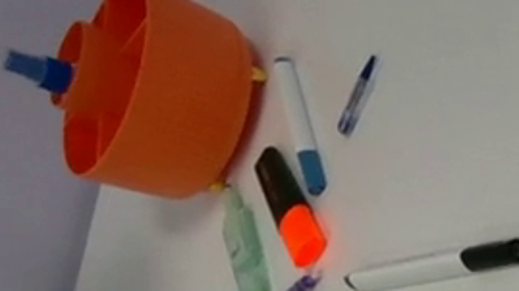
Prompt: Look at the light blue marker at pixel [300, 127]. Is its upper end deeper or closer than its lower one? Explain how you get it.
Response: Ends: upper [281, 56]; lower [319, 195]
Axis, lower to upper (right, down, forward): x=-0.14, y=-0.70, z=0.70
Result: deeper

